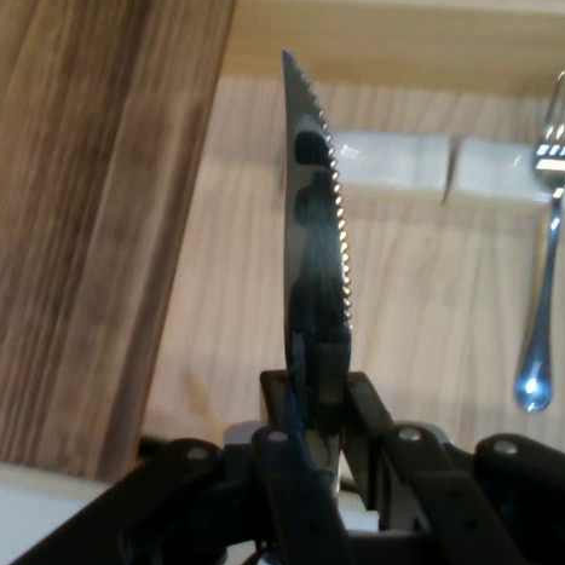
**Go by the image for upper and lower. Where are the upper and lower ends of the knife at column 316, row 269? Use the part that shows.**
column 305, row 49 and column 328, row 486

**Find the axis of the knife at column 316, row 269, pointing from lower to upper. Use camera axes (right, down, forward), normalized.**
[-0.06, -0.99, -0.16]

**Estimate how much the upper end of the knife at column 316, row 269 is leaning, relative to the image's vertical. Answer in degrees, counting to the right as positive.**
-3

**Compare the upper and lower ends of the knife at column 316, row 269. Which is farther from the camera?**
Lower

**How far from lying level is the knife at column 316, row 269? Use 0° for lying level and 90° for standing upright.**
28 degrees

